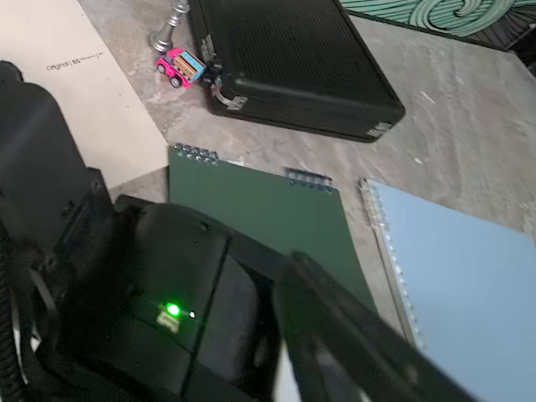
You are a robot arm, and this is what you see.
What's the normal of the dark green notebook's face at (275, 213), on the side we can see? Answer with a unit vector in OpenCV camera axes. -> (0.51, -0.45, -0.73)
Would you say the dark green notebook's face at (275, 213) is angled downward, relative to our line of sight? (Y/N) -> N
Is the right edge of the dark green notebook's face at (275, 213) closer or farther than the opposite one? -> farther
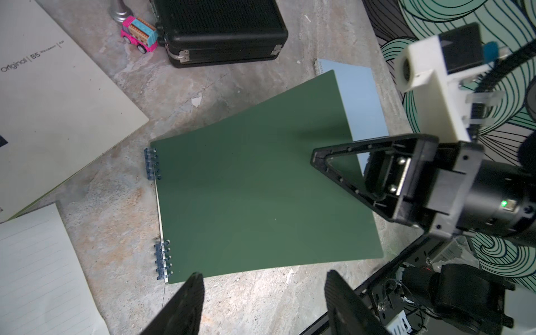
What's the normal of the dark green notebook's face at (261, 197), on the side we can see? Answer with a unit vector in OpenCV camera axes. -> (-0.36, -0.11, -0.93)
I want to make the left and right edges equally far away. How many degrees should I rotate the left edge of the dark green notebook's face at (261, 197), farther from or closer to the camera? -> turn it closer to the camera by 23 degrees
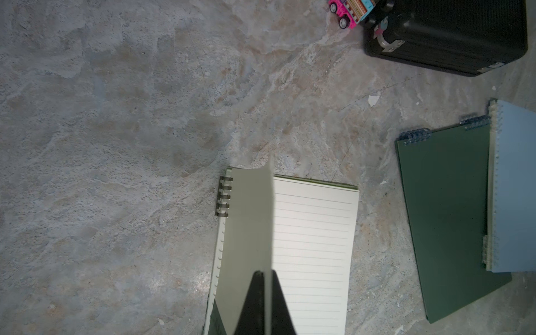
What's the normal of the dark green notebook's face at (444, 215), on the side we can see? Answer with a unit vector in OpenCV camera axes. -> (0.21, -0.02, -0.98)
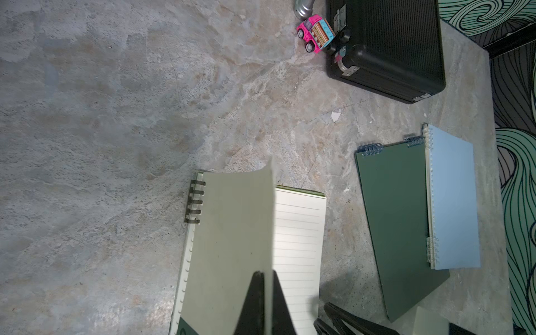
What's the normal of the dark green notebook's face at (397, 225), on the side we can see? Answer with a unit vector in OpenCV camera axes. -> (0.37, -0.11, -0.92)
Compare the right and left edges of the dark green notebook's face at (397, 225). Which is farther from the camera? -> right
